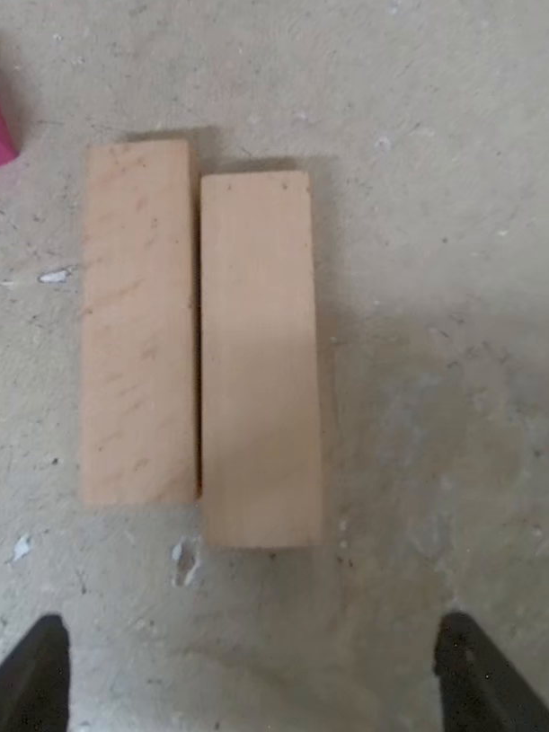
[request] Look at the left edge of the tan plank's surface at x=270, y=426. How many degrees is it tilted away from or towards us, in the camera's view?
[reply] Away by 4 degrees.
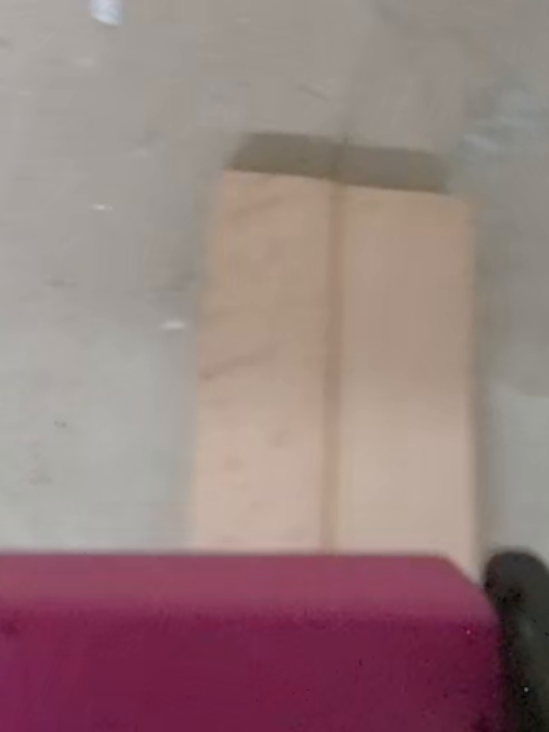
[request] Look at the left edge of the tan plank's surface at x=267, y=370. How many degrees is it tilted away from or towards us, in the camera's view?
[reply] Towards by 1 degree.
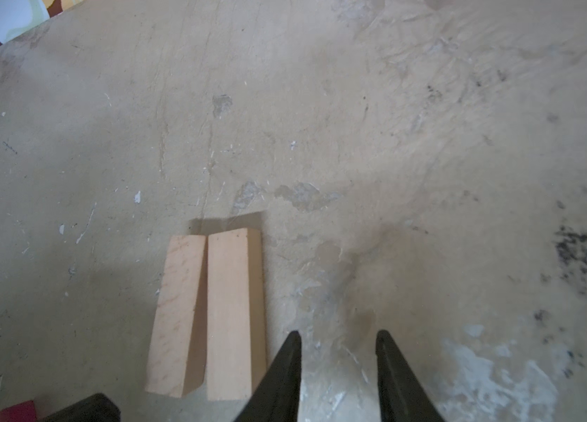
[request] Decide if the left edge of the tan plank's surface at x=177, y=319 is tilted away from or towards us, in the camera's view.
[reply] Away.
